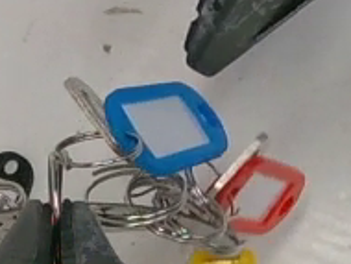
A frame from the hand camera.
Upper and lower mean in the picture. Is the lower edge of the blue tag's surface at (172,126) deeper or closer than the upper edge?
Closer

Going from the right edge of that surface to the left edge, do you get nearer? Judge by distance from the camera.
Yes

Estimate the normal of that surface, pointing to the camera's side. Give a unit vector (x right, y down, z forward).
(0.48, -0.59, -0.65)

